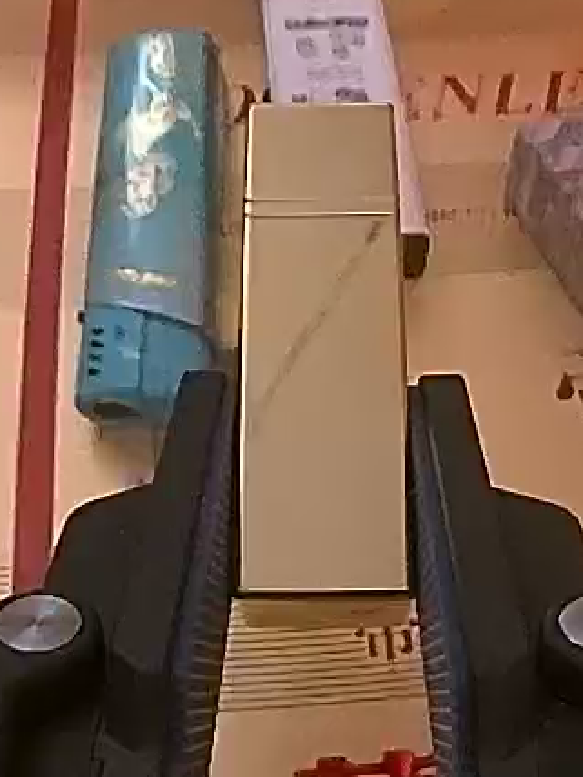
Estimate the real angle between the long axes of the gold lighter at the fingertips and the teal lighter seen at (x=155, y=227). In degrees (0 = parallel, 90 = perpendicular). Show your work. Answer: Ends: upper (x=326, y=98); lower (x=323, y=598)
Axis, lower to upper (right, down, forward): [0.02, -0.93, 0.38]
Other ends: upper (x=173, y=26); lower (x=141, y=428)
Other axis, lower to upper: [-0.01, -0.88, 0.47]
Result: 6 degrees
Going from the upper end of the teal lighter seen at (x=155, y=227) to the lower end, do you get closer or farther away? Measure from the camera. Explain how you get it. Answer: Ends: lower (x=141, y=428); upper (x=173, y=26)
Axis, upper to lower (right, down, forward): [0.01, 0.88, -0.47]
Result: closer
